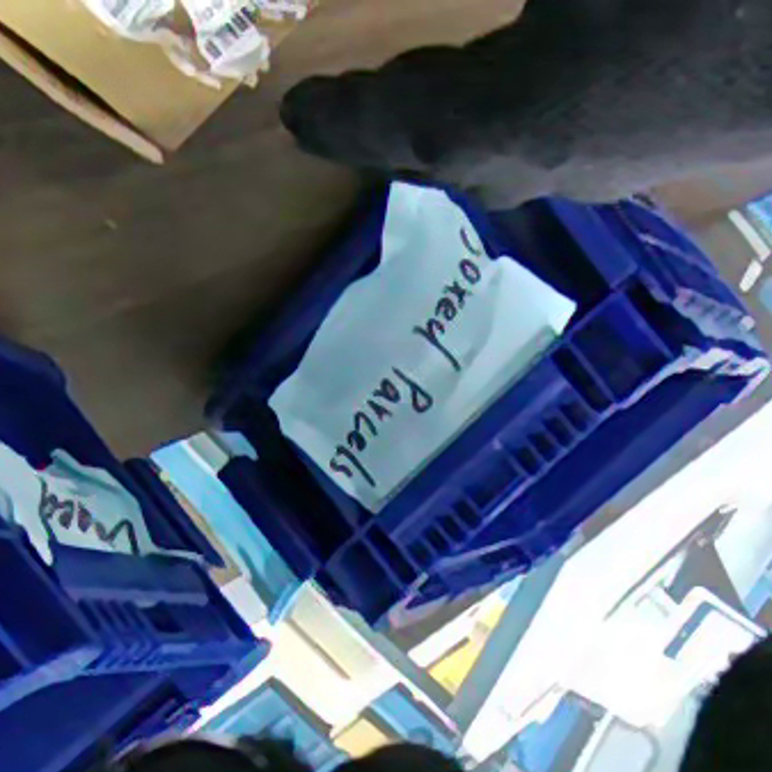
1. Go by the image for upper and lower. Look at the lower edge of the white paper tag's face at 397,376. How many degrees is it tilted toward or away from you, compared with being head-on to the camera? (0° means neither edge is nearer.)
10° away
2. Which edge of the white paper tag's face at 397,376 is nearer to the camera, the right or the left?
right
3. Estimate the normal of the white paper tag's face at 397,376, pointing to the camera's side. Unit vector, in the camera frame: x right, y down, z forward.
x=-0.36, y=0.18, z=-0.92
